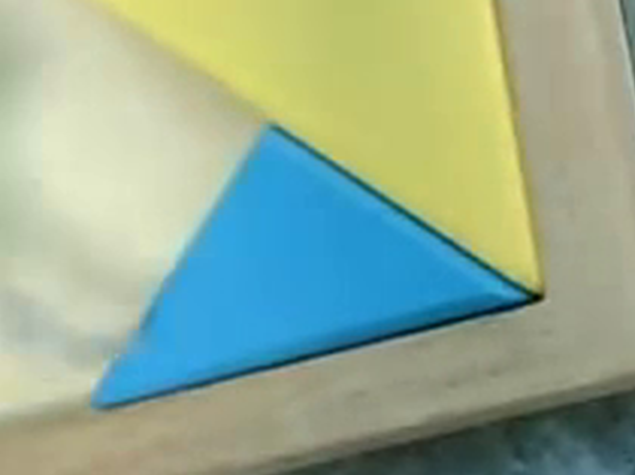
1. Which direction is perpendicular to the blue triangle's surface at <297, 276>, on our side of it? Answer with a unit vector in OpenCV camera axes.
(-0.55, -0.12, -0.82)
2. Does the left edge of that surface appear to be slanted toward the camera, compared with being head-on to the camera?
No
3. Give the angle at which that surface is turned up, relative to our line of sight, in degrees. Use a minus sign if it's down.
7
